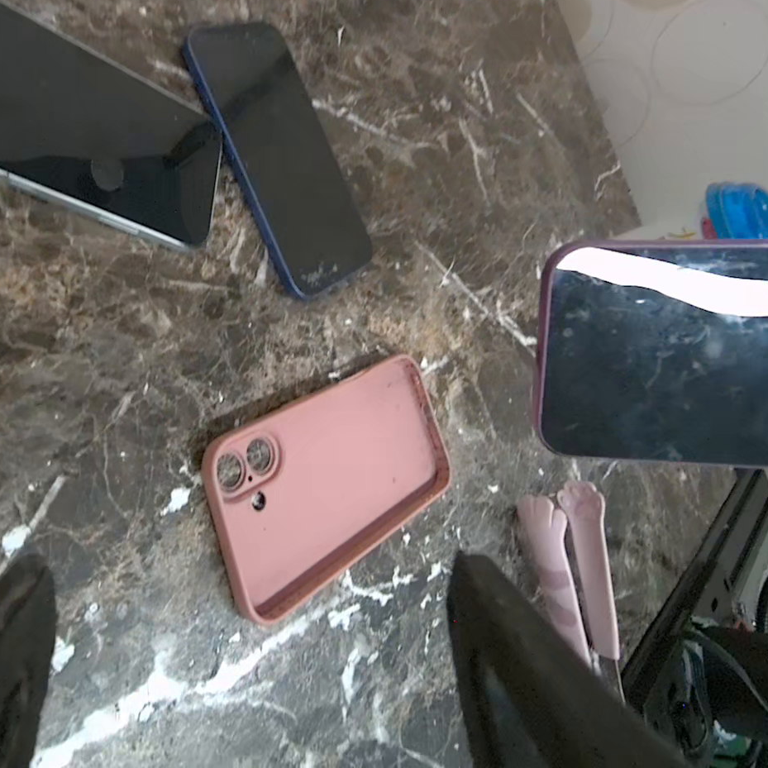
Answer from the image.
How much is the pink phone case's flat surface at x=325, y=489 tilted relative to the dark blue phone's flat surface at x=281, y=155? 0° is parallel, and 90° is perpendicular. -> 1°
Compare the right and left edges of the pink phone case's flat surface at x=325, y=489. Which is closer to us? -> left
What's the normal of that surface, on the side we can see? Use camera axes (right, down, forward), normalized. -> (0.72, -0.14, -0.68)
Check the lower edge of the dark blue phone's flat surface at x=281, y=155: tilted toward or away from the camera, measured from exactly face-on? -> toward
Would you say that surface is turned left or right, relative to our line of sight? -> right
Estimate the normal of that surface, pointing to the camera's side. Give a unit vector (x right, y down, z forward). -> (0.72, -0.12, -0.68)
